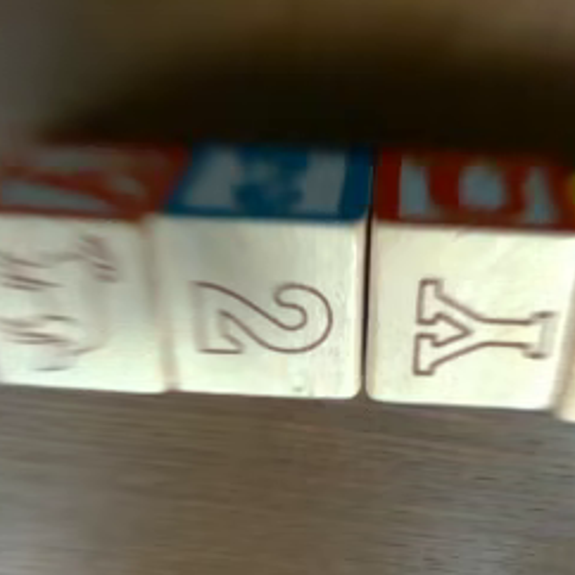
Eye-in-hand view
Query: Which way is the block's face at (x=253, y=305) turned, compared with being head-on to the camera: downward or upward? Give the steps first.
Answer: Normal (right, down, forward): x=-0.13, y=0.49, z=-0.86
Result: Down.
